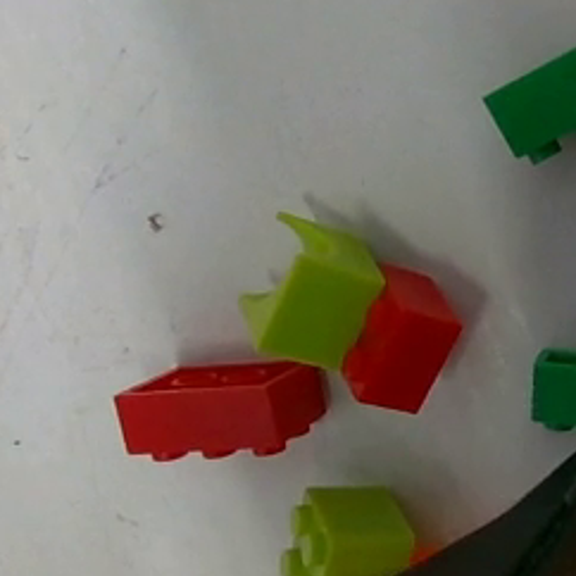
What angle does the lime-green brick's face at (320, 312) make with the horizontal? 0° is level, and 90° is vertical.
29°

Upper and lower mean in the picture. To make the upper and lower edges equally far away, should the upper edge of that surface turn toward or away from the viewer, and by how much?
turn it away from the viewer by 22°

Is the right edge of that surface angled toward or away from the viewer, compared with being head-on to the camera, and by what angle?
away by 3°

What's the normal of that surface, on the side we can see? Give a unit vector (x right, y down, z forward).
[0.03, 0.35, -0.94]

